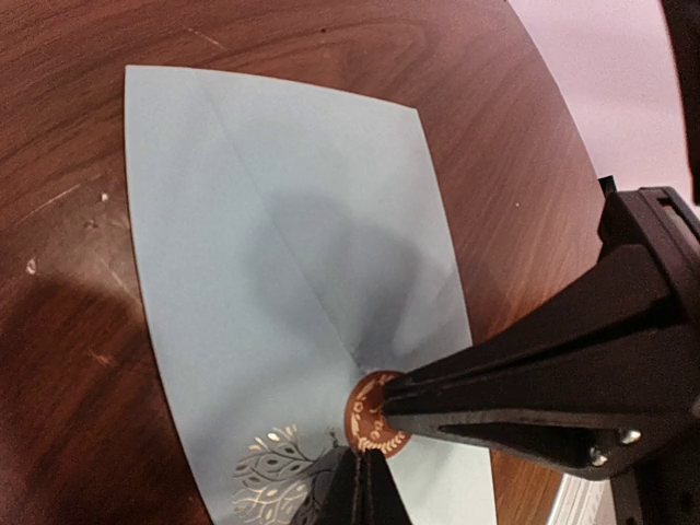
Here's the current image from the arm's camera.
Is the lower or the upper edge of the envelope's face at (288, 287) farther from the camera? The upper edge.
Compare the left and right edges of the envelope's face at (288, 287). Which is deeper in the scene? The right edge.
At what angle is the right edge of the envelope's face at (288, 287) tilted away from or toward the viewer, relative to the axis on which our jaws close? Away from the viewer by 40°.
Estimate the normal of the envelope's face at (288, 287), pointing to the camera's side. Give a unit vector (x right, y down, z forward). [0.62, -0.18, -0.77]
